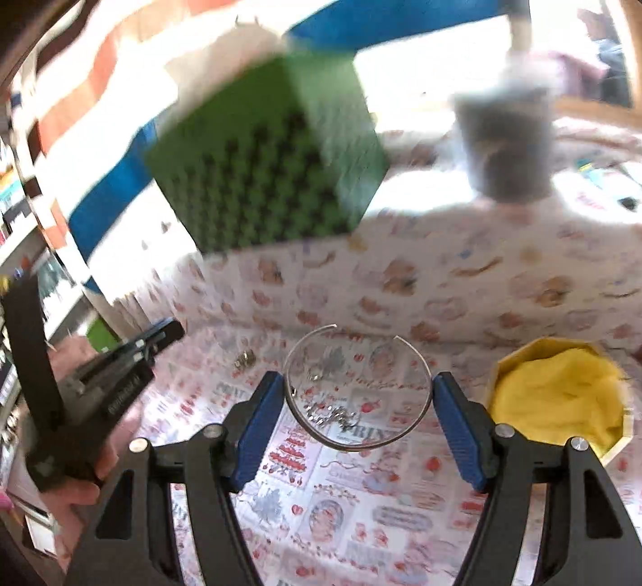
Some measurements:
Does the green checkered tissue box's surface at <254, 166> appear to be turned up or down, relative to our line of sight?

Down

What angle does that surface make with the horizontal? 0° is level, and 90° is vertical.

86 degrees

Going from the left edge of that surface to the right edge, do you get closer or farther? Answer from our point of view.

Closer

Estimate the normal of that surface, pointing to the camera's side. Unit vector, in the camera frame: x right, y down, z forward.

x=-0.35, y=0.72, z=-0.60

